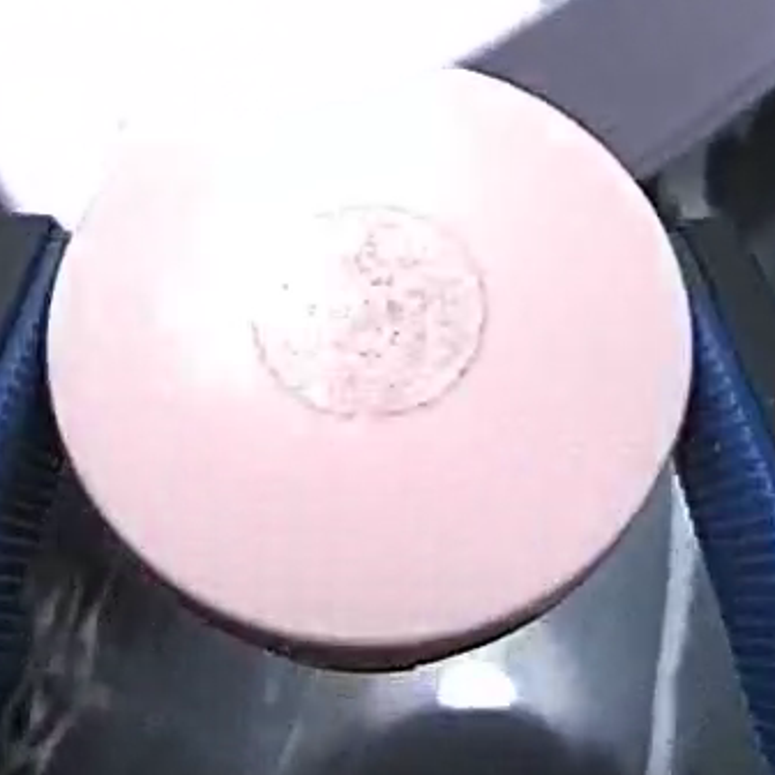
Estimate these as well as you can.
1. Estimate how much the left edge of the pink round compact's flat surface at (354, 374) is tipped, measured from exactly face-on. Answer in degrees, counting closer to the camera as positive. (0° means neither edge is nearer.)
0
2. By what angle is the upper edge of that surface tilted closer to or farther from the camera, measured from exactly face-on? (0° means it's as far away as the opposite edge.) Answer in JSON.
{"direction": "farther", "degrees": 19}
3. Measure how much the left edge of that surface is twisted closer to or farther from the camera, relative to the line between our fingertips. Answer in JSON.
{"direction": "none", "degrees": 0}
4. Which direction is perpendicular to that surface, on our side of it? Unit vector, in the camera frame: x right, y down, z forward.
x=0.01, y=-0.32, z=-0.95
